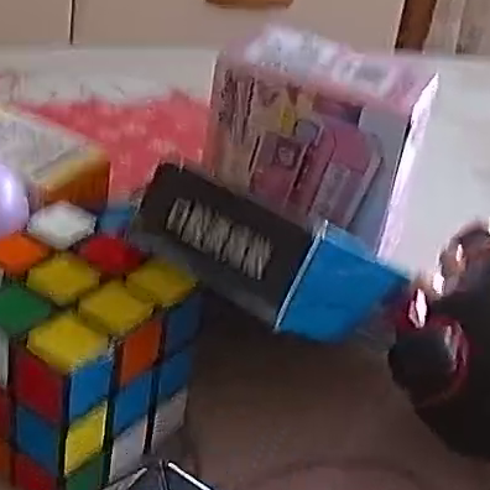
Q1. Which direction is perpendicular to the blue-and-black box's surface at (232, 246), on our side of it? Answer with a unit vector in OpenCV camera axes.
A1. [-0.54, -0.19, -0.82]

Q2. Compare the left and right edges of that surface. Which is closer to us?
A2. The right edge

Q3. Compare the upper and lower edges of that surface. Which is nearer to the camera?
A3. The lower edge

